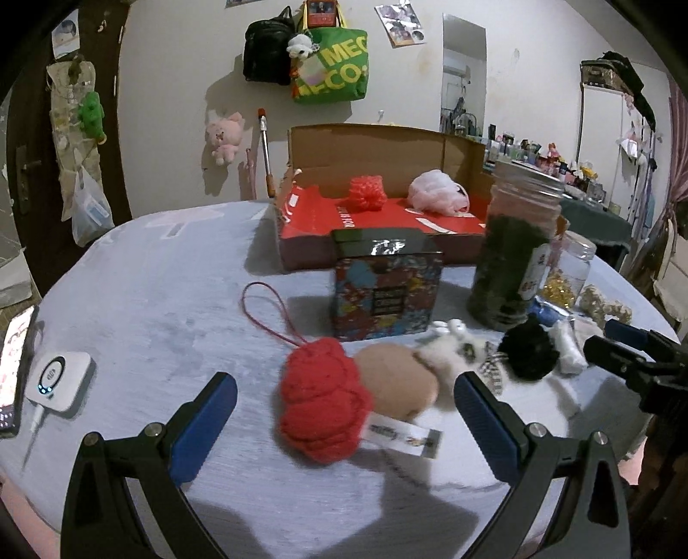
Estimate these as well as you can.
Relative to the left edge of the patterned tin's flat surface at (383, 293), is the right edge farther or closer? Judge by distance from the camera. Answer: Farther.
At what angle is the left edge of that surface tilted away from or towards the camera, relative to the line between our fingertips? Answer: 9 degrees towards the camera.
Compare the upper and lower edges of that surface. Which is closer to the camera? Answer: The upper edge.
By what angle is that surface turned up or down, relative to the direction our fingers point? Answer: 21 degrees down.
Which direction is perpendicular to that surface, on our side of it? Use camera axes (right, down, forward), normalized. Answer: x=0.16, y=0.53, z=-0.83
